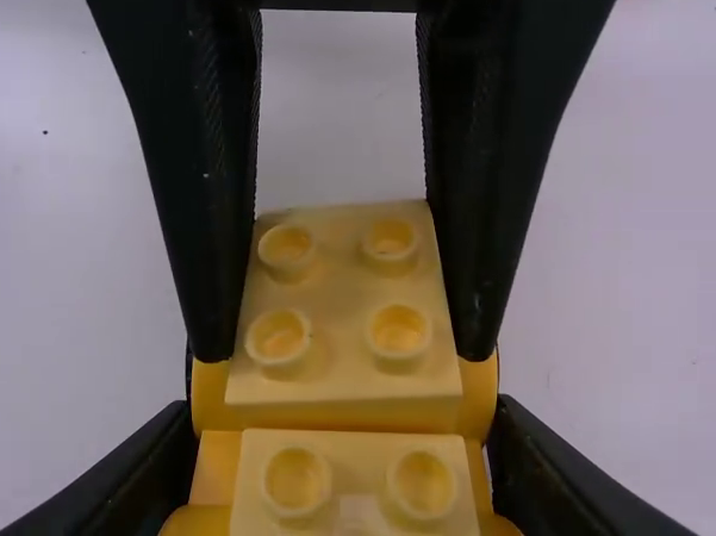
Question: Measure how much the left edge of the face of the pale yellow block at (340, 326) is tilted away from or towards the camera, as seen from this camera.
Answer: away by 9°

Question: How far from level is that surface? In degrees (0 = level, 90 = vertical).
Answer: 17°

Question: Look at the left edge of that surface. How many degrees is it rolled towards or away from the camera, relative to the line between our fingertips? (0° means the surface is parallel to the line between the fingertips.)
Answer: away by 8°

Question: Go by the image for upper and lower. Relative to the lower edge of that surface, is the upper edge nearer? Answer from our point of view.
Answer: no

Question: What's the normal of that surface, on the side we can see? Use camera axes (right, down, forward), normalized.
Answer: (-0.11, -0.49, -0.87)

